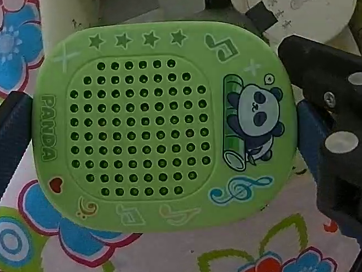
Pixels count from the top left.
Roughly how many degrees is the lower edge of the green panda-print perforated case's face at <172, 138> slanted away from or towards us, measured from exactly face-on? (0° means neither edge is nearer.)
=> away by 2 deg
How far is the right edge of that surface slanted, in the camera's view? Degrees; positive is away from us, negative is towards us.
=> 1
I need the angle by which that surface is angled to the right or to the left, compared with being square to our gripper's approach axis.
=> left by 2 deg
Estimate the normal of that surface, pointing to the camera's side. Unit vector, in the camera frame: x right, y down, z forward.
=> (0.04, 0.02, -1.00)
